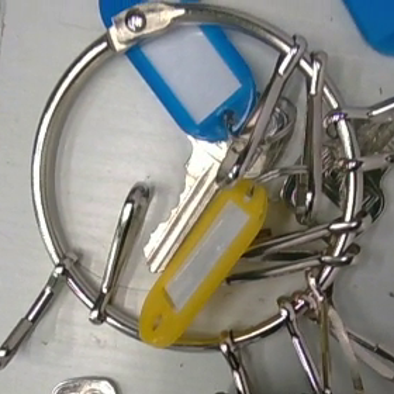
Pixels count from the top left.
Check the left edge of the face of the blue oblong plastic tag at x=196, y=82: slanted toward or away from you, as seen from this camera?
away

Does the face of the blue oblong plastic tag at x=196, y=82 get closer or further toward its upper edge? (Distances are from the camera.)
further

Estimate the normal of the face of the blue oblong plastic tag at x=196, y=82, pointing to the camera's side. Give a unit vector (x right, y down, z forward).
(-0.19, -0.09, -0.98)

